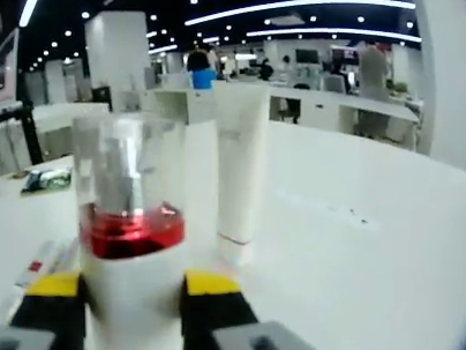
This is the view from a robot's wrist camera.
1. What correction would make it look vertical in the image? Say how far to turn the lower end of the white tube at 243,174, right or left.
turn it 4 degrees right
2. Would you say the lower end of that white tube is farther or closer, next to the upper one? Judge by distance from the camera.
farther
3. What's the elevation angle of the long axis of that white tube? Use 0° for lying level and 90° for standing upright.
88 degrees
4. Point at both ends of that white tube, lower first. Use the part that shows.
231,266 and 243,82
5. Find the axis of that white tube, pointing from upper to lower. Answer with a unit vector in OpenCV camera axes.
[-0.04, 0.93, 0.36]
